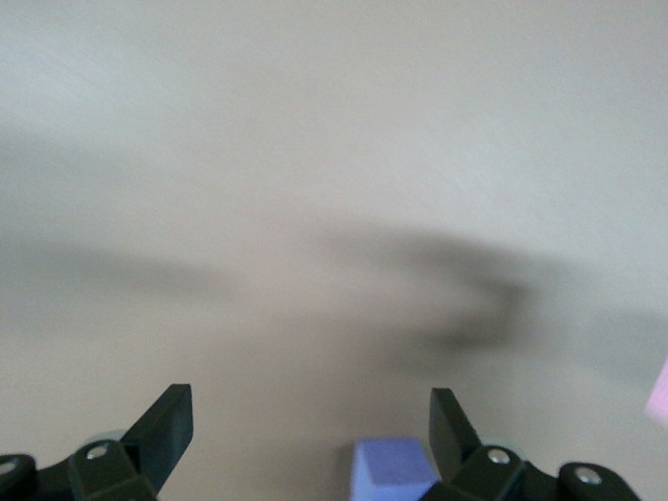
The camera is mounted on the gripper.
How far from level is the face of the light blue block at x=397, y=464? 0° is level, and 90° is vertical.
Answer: 88 deg
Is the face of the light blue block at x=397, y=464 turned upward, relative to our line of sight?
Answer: yes
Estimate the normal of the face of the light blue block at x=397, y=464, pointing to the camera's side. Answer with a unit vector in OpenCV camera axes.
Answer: x=0.03, y=-0.99, z=-0.16
